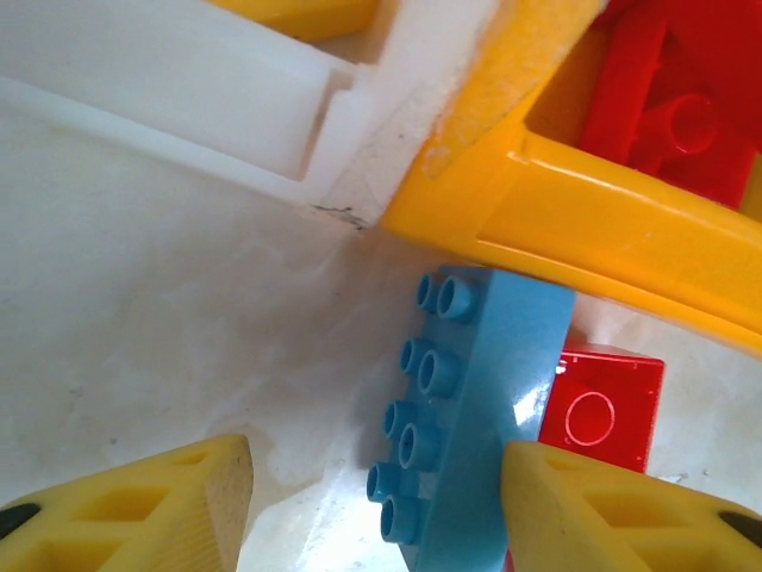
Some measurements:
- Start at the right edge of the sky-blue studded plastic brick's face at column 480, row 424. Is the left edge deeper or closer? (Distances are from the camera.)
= closer
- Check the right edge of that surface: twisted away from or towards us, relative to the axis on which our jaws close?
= away
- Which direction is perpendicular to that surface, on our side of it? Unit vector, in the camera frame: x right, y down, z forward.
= (0.17, 0.06, -0.98)
